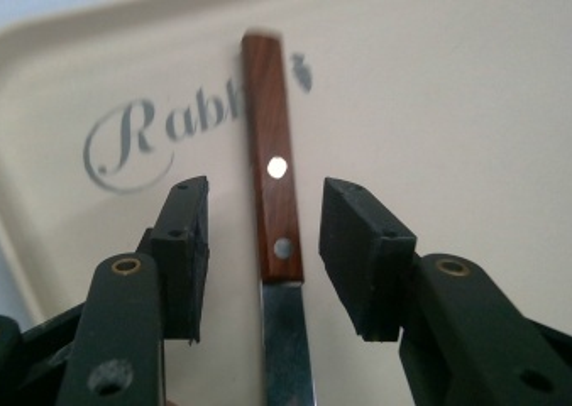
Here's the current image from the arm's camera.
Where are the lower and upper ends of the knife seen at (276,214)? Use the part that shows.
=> (291,405) and (260,31)
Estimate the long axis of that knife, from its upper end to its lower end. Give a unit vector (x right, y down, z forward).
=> [0.08, 0.95, -0.30]
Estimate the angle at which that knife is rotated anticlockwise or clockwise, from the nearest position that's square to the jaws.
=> 3° anticlockwise
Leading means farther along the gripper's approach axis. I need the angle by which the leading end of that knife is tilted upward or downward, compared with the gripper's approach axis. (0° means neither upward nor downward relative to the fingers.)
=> 55° up
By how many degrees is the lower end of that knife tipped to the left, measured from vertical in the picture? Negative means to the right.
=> -5
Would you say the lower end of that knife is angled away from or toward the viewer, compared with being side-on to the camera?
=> toward
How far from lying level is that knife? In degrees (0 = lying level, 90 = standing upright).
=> 3°
